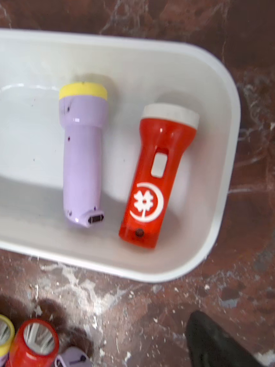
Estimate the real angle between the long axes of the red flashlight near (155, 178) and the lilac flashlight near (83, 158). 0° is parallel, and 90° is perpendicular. 14 deg
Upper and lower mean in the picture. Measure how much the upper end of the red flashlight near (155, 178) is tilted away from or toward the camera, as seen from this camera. 5 deg toward
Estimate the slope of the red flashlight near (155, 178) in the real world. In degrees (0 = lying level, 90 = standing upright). 8 deg
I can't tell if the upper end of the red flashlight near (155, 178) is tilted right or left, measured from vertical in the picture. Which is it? Right
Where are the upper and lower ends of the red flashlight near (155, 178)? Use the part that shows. (175, 104) and (137, 245)
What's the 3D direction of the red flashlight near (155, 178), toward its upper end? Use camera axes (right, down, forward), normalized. x=0.25, y=-0.96, z=-0.12
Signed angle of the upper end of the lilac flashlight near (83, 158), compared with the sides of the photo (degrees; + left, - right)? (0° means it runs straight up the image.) -2
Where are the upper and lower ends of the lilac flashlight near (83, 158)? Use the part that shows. (85, 82) and (81, 227)
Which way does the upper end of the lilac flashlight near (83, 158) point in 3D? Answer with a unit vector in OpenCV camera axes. x=0.04, y=-1.00, z=0.00
